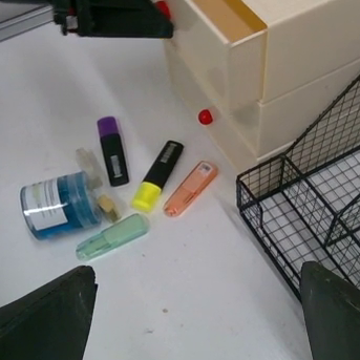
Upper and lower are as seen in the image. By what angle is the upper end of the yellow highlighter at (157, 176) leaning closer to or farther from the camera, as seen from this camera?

Farther by 29 degrees.

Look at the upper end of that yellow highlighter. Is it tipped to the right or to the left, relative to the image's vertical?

Right.

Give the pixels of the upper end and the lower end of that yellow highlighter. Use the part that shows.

(177, 141) and (138, 210)

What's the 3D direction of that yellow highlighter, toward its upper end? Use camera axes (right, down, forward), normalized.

[0.41, -0.77, 0.49]

